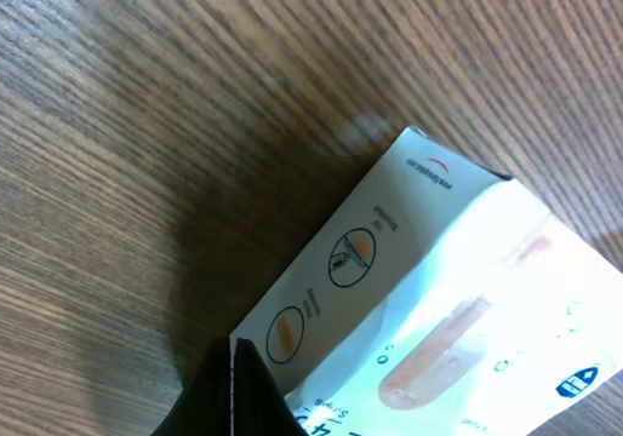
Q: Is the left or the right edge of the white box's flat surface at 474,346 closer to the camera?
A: left
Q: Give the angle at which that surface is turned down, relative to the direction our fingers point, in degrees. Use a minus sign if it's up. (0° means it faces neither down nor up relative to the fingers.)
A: 1
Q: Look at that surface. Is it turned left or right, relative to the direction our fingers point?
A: right
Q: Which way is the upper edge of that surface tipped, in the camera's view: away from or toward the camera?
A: toward
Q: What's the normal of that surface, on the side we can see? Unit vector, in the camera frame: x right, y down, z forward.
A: [0.31, 0.45, -0.83]
